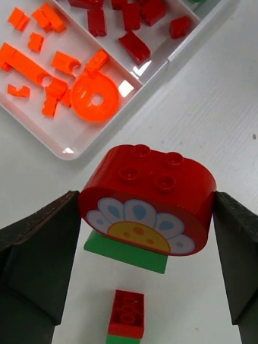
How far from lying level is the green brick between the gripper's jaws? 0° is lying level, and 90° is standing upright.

6°

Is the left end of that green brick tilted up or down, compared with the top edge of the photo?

up

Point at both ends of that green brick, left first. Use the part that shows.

(86,240) and (166,265)

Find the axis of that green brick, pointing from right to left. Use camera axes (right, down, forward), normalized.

[-0.95, -0.29, 0.11]

